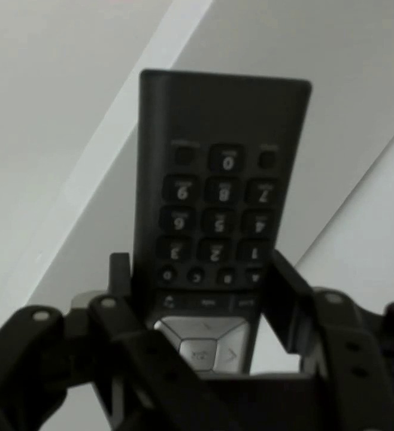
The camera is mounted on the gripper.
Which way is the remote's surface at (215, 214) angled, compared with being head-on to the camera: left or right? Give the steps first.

Normal (right, down, forward): x=0.26, y=0.30, z=-0.92
Result: Right.

